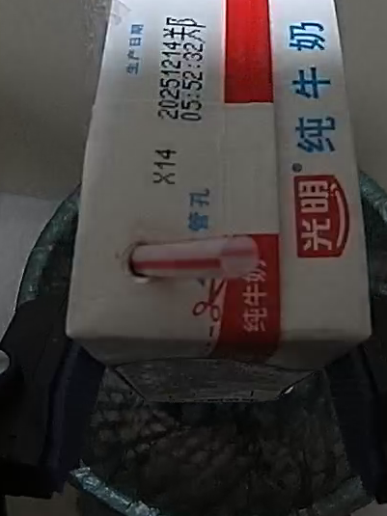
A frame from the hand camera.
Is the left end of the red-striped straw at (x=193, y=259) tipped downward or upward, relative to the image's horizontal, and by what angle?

4° downward

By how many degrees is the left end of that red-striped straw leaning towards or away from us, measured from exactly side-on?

4° away from us

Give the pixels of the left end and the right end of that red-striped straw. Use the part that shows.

(x=128, y=263) and (x=258, y=255)

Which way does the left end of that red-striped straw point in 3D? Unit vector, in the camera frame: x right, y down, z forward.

x=-1.00, y=0.07, z=0.06

